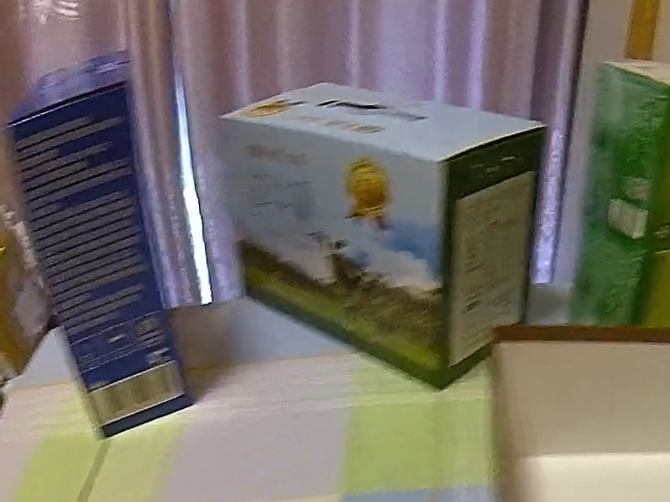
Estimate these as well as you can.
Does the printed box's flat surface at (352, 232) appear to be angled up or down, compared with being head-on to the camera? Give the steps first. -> Normal (right, down, forward): x=-0.73, y=0.35, z=-0.58
Result: Down
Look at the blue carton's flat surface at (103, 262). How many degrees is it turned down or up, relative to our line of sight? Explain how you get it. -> Normal (right, down, forward): x=0.32, y=0.39, z=-0.86
Result: Down by 23°
